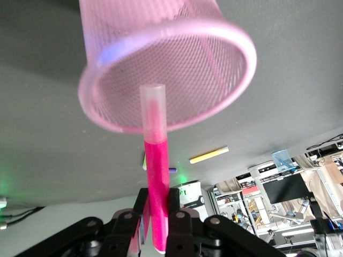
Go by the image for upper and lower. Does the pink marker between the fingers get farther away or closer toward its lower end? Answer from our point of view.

Farther away.

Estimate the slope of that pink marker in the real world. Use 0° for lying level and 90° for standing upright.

53°.

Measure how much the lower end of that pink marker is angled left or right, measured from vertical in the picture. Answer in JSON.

{"direction": "right", "degrees": 3}

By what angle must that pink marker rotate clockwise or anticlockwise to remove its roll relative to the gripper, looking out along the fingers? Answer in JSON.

{"turn": "clockwise", "degrees": 1}

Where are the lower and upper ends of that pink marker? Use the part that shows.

162,253 and 153,84

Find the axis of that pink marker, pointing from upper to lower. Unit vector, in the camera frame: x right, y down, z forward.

[0.04, 0.98, 0.20]

